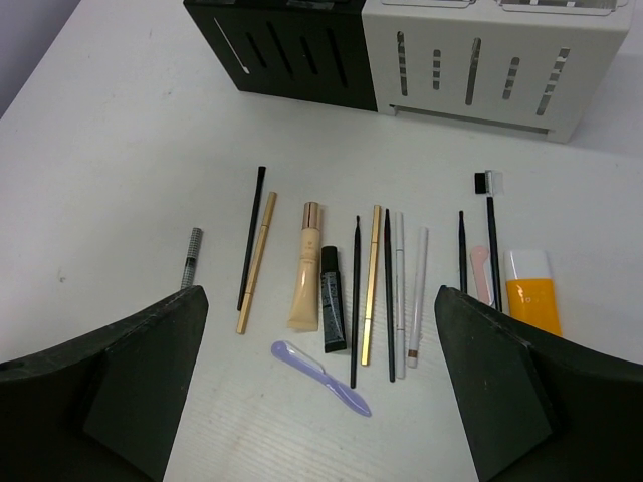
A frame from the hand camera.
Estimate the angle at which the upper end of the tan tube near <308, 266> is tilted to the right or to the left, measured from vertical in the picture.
right by 4°
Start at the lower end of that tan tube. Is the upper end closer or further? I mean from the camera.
further
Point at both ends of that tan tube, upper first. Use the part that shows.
<313, 202> and <303, 331>
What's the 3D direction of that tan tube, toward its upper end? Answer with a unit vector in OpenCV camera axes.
[0.06, -0.95, 0.30]
